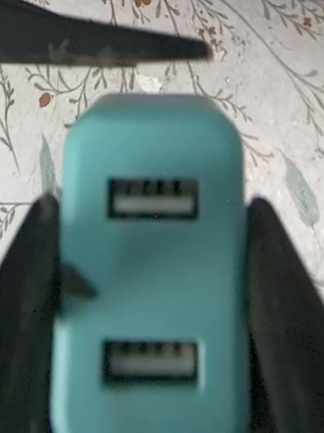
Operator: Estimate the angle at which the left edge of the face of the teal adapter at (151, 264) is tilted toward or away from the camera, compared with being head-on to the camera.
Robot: 1 degree away.
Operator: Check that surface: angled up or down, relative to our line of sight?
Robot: Down.
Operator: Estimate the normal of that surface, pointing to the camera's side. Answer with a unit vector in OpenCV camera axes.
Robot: [-0.01, 0.25, -0.97]
